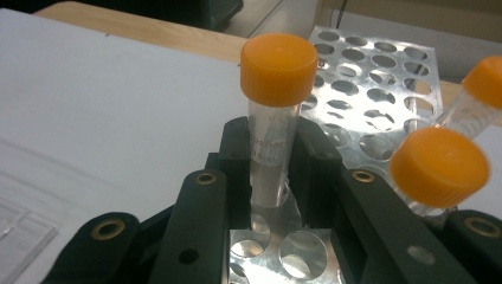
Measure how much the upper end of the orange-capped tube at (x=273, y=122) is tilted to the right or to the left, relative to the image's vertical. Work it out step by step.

Ends: upper (x=280, y=33); lower (x=266, y=207)
Result: 4 deg to the right

